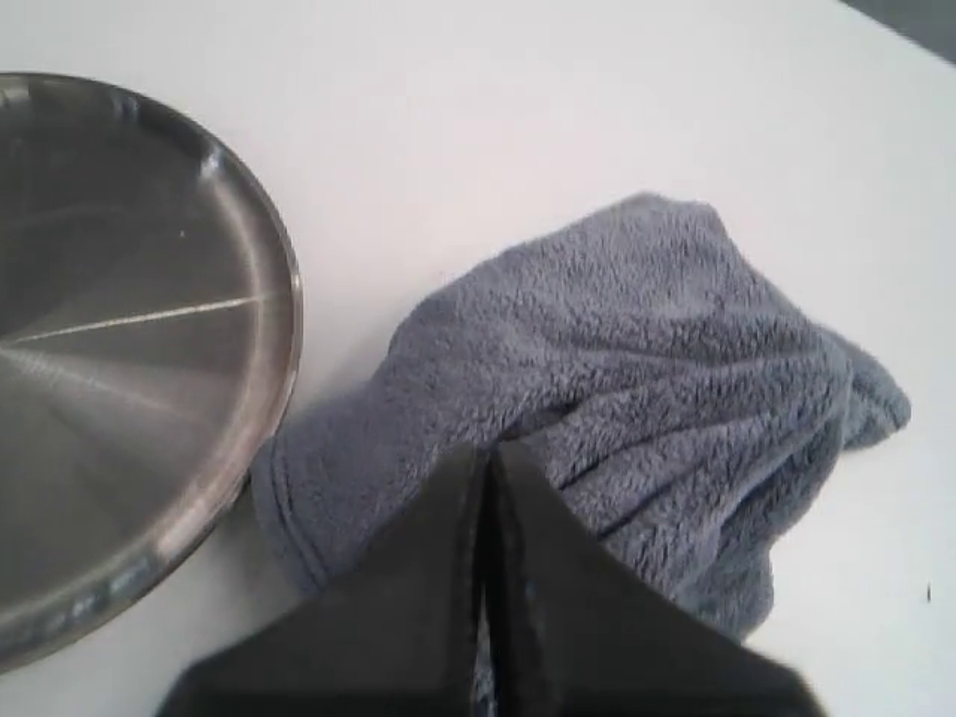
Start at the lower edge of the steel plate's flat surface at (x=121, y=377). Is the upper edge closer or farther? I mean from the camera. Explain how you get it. Normal (right, down, forward): (0.12, -0.35, -0.93)
Result: farther
